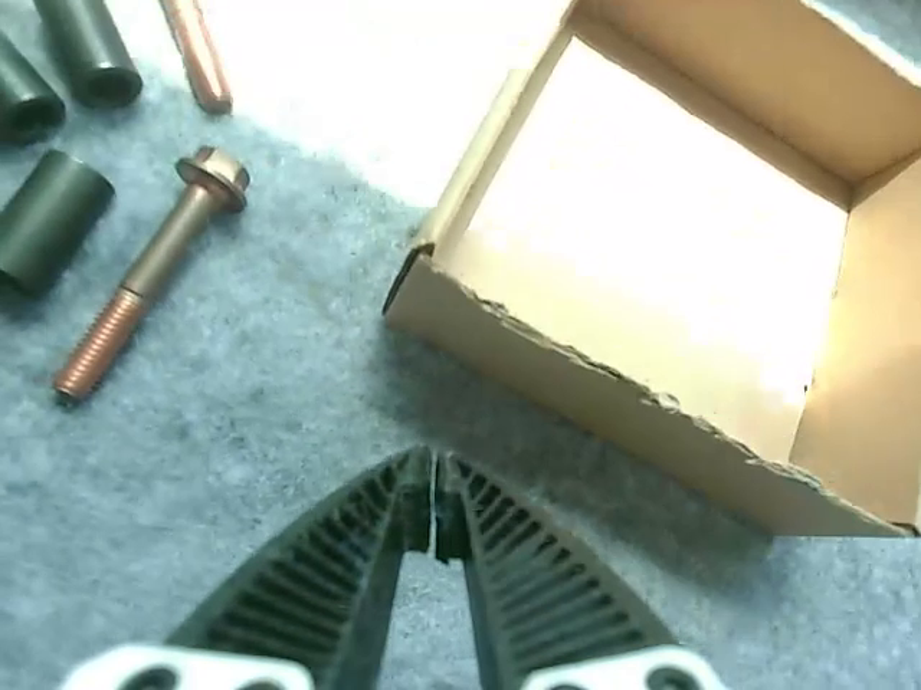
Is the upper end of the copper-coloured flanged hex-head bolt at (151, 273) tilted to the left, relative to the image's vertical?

no

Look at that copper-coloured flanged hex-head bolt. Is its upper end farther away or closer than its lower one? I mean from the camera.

farther away

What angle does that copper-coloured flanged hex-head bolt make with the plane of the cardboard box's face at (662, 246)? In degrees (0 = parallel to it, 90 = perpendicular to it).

3 degrees

